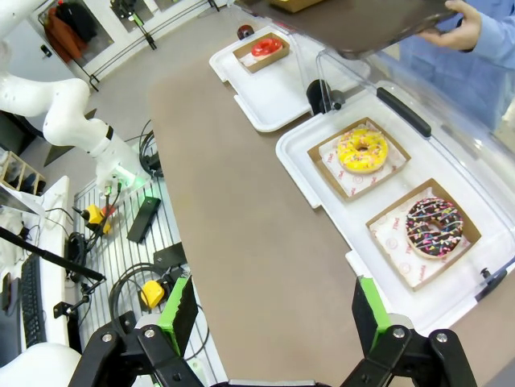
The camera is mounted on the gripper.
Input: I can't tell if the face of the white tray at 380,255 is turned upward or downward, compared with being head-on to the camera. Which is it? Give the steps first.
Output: Normal (right, down, forward): x=-0.35, y=-0.50, z=-0.79
Result: Up
